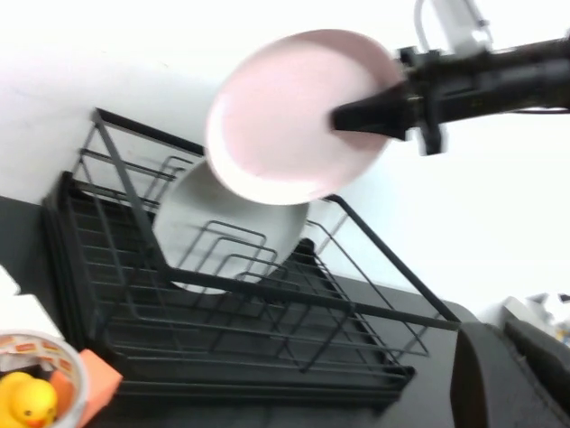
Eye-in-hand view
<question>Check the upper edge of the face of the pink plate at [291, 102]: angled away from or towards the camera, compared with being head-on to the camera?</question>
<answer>Towards.</answer>
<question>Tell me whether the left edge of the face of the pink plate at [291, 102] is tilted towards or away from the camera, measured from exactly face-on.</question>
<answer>Towards.</answer>
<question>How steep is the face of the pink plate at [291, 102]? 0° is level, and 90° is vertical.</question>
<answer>81°.</answer>
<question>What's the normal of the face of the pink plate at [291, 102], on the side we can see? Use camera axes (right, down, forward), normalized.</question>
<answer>[0.19, 0.64, -0.75]</answer>
